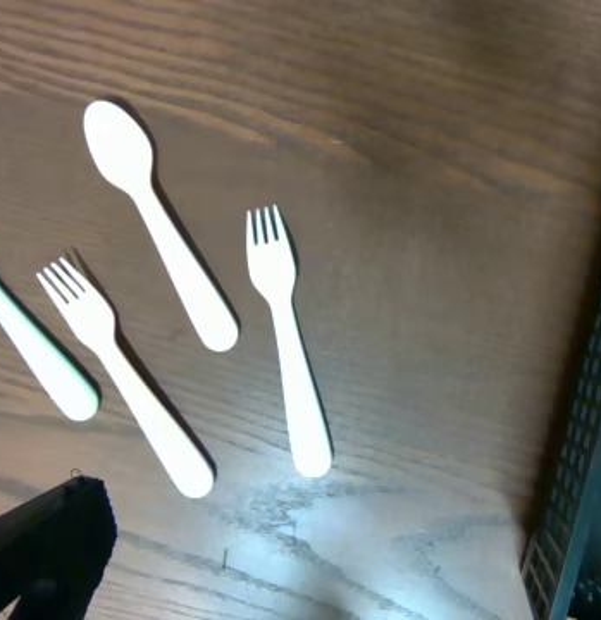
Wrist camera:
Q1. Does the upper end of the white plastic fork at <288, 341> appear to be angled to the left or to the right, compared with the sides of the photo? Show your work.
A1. Ends: upper <260, 208>; lower <316, 476>
Result: To the left.

